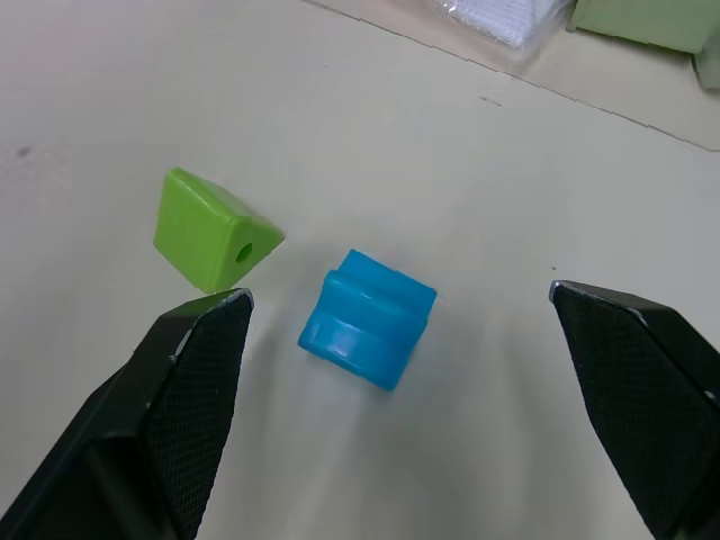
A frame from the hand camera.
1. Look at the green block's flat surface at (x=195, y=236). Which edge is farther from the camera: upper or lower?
Lower
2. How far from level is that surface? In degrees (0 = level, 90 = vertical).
58 degrees
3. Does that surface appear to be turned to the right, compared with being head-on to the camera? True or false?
False
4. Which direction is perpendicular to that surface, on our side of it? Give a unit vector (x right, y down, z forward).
[-0.49, 0.31, -0.81]
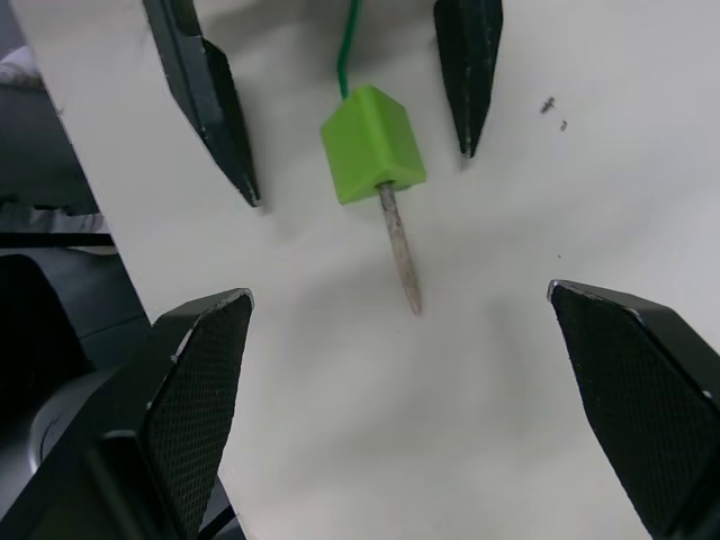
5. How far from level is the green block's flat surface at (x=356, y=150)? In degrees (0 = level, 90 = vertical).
47 degrees
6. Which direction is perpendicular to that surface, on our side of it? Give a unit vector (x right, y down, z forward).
[-0.73, 0.07, -0.68]
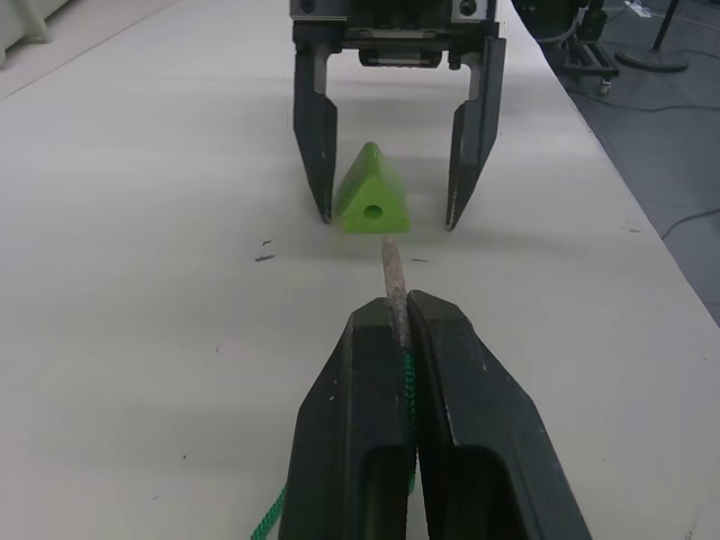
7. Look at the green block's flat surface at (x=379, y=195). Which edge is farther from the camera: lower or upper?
Lower
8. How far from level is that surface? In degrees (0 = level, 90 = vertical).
85 degrees
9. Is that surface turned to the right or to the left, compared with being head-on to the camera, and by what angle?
2 degrees right
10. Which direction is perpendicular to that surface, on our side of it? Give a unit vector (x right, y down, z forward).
[0.00, 0.60, -0.80]
